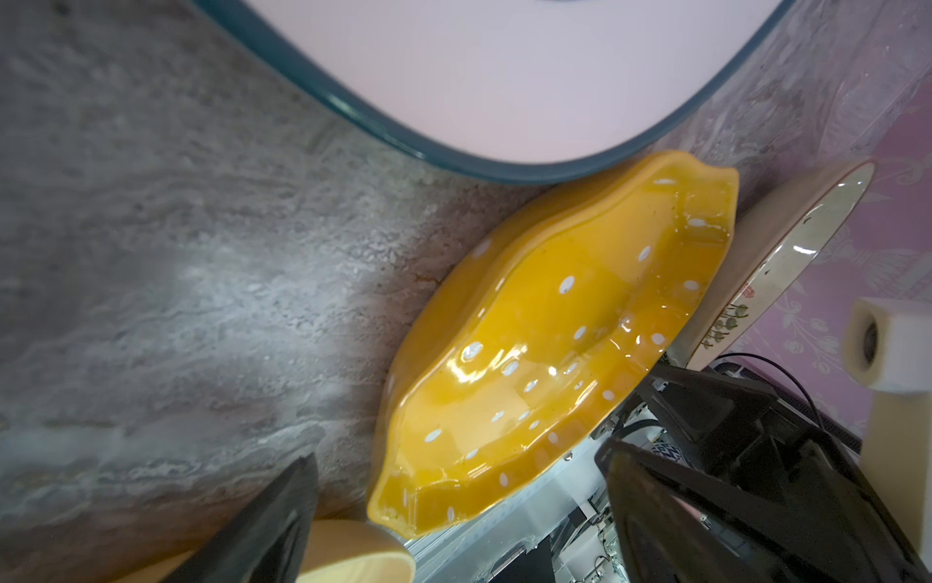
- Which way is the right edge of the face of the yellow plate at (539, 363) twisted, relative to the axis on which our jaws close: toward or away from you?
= away
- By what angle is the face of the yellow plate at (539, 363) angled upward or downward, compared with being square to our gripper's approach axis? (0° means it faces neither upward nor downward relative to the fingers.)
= down by 13°
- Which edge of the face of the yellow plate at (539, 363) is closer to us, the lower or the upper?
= upper
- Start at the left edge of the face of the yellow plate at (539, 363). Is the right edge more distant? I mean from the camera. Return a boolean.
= true
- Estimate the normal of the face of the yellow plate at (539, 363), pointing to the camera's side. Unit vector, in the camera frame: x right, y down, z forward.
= (0.52, 0.56, -0.64)
